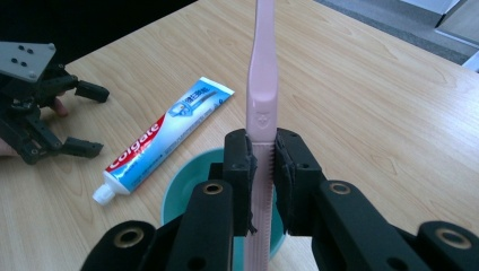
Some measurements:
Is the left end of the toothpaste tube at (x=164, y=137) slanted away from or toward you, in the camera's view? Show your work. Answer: Ends: left (x=96, y=201); right (x=223, y=80)
Axis, right to left (right, down, forward): x=-0.56, y=0.67, z=-0.49
Result: toward
